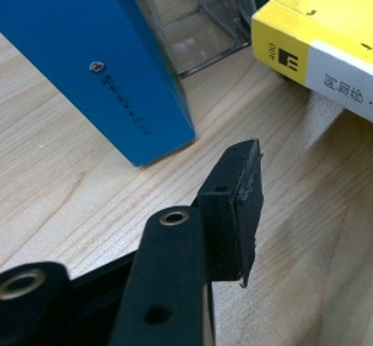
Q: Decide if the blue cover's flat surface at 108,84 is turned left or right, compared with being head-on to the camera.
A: right
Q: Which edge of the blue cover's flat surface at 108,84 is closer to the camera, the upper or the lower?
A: upper
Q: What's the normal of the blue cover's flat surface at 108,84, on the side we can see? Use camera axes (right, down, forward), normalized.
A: x=0.34, y=0.72, z=-0.60
